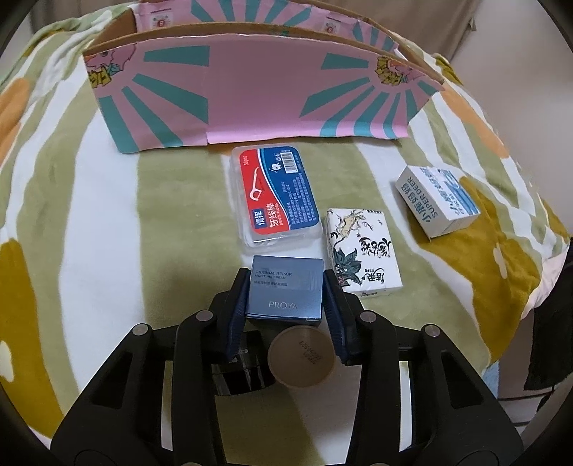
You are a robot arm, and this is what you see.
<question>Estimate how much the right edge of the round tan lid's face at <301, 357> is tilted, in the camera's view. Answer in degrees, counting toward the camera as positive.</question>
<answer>-6</answer>
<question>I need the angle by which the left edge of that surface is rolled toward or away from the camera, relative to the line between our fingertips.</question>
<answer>2° toward the camera.</answer>
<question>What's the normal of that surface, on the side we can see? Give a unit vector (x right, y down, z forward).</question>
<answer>(0.04, -0.46, -0.89)</answer>
